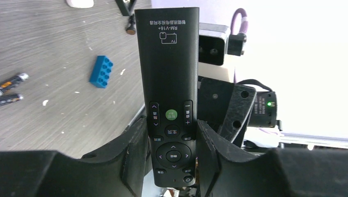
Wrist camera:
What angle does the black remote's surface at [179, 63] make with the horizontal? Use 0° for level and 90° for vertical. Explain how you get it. Normal (right, down, forward): x=0.00, y=0.45, z=-0.89
Up: x=0.97, y=0.05, z=-0.26
Result: 75 degrees.
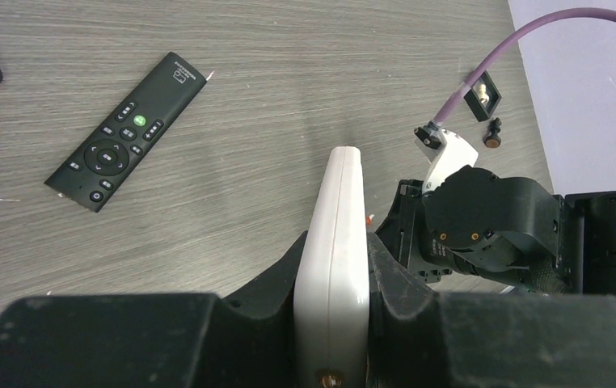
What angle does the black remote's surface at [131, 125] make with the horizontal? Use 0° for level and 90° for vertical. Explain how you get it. Normal (right, down, forward): x=0.52, y=-0.11, z=-0.85
Up: x=0.50, y=-0.13, z=-0.86
Result: 2 degrees.
